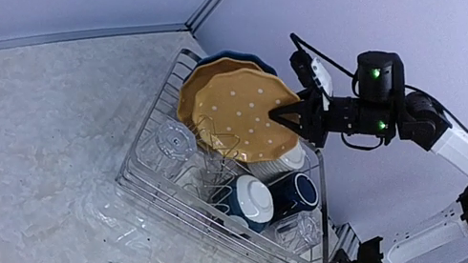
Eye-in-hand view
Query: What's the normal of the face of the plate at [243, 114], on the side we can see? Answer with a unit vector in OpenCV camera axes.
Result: [-0.20, 0.49, -0.85]
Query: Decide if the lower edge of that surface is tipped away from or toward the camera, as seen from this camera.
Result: Away.
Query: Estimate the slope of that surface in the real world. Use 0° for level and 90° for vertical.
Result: 86 degrees.
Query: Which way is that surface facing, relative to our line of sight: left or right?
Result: Left.
